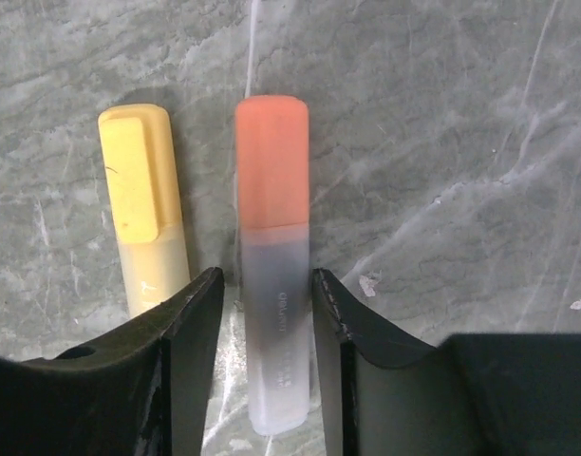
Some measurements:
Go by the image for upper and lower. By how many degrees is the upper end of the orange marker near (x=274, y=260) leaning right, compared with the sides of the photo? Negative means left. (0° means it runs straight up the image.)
-1
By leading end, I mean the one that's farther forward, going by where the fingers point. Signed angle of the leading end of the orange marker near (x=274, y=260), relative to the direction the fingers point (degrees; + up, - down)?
54
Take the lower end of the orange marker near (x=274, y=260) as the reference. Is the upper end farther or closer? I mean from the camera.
Closer.
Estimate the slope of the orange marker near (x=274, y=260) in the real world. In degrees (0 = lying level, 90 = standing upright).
2°.
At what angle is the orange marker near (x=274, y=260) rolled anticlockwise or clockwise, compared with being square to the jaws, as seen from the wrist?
Anticlockwise by 1°.
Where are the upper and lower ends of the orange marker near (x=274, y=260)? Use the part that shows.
(x=270, y=96) and (x=279, y=434)
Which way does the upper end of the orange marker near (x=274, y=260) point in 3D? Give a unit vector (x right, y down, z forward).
[-0.02, -0.97, -0.24]
